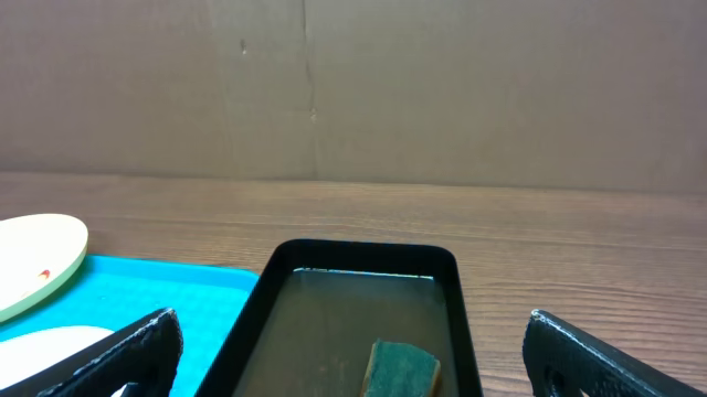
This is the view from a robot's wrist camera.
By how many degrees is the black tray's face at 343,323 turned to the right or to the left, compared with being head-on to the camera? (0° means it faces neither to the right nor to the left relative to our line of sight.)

2° to the left

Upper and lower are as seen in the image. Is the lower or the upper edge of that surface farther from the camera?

the upper edge

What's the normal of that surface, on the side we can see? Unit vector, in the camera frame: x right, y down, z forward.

x=-0.02, y=-0.89, z=-0.45

